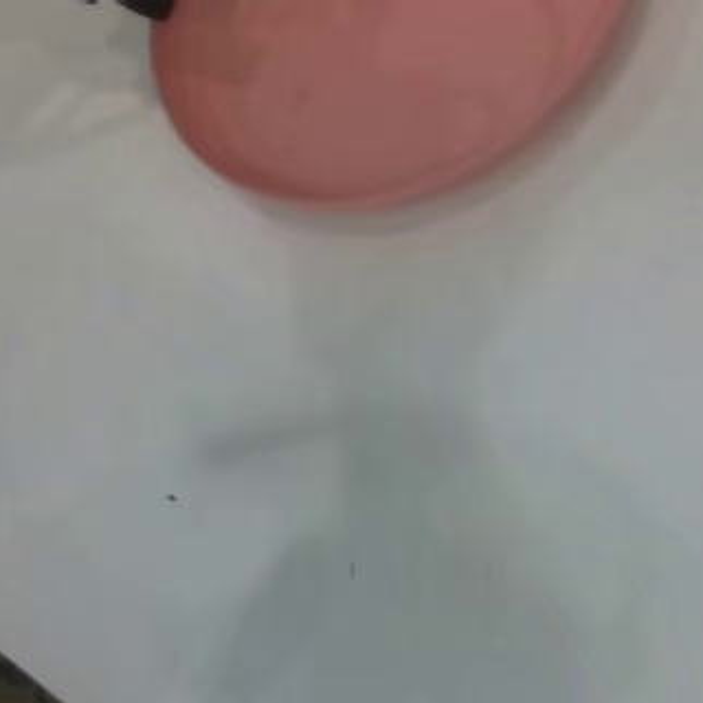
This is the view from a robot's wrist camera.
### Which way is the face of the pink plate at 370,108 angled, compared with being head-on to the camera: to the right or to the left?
Left

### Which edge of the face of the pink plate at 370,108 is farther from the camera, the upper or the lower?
Upper

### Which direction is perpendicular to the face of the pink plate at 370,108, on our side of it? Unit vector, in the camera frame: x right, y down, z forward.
(-0.38, -0.40, -0.83)

